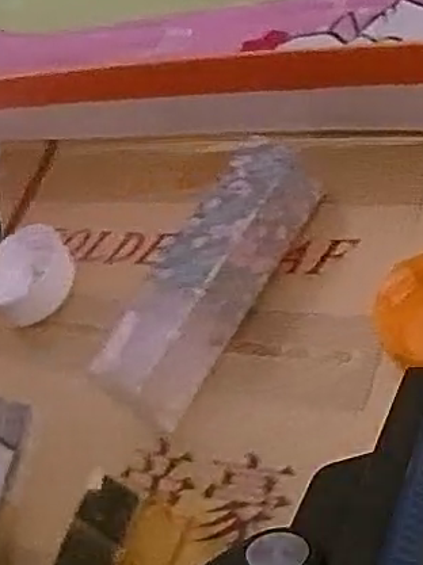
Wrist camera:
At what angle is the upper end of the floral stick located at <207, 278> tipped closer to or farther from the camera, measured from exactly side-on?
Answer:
16° farther from the camera.
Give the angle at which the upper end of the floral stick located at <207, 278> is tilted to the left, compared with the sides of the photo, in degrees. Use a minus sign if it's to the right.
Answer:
-32
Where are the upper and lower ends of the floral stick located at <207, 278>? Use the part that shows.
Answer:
<293, 149> and <127, 410>
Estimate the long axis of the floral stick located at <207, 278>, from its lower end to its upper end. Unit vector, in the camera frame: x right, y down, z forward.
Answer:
[0.53, -0.81, 0.26]
